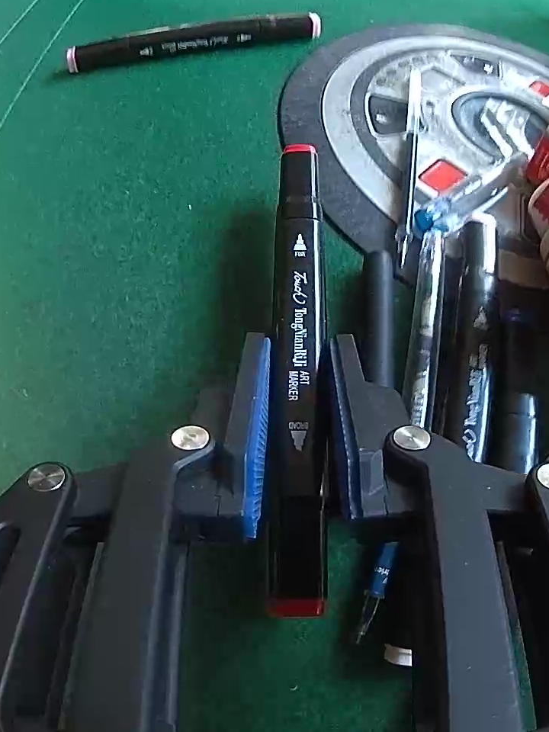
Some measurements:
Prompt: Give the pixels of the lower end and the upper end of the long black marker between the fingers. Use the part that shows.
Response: x=294, y=617 and x=299, y=144

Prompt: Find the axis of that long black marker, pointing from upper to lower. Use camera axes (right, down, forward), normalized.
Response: [-0.03, 0.94, -0.35]

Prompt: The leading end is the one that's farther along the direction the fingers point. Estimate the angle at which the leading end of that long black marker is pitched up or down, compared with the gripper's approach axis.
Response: 39 deg up

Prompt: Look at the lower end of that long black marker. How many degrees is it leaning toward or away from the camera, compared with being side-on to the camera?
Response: 24 deg toward

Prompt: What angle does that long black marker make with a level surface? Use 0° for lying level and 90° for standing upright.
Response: 3 deg

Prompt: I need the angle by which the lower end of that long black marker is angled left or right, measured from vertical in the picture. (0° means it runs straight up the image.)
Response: 1 deg left

